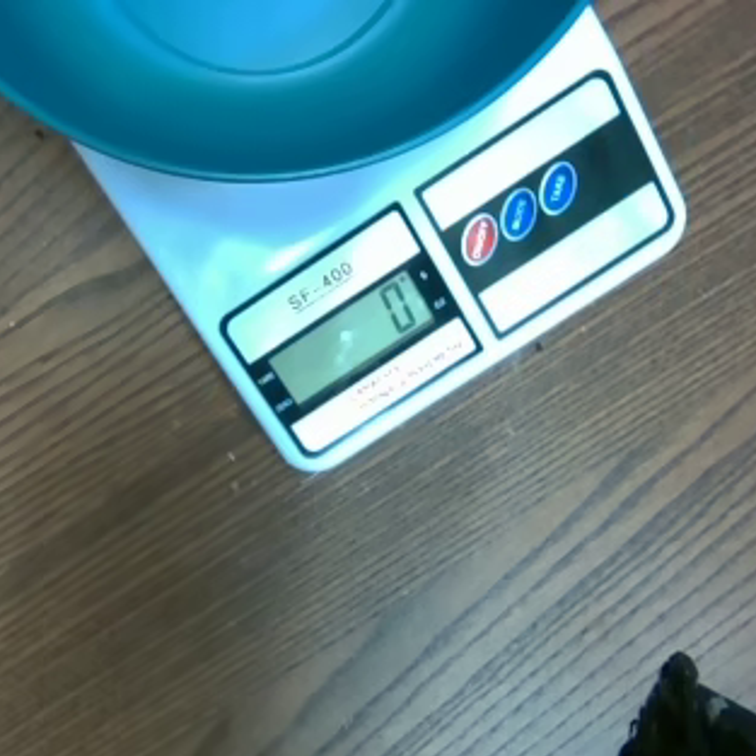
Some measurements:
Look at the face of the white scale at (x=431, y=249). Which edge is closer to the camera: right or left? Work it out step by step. Normal (right, down, forward): (0.20, 0.19, -0.96)
Result: the left edge
